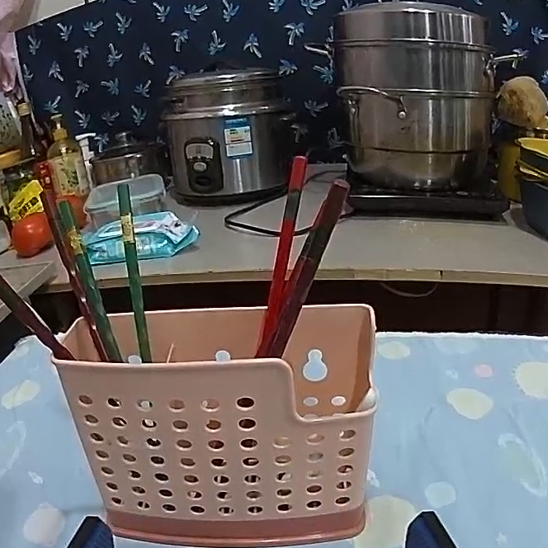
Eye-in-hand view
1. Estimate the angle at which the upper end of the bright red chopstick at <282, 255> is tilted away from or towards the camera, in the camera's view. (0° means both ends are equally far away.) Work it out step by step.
Ends: upper <301, 155>; lower <263, 356>
Axis, lower to upper (right, down, forward): x=0.18, y=-0.98, z=-0.07
Result: Towards the camera by 2°
